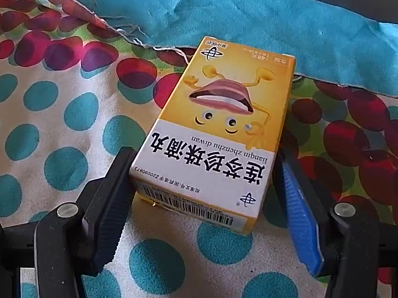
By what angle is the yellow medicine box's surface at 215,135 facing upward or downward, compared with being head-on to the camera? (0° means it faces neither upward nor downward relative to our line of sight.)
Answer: 31 degrees up.
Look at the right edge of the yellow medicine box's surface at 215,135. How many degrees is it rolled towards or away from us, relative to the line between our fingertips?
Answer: 1 degree towards.
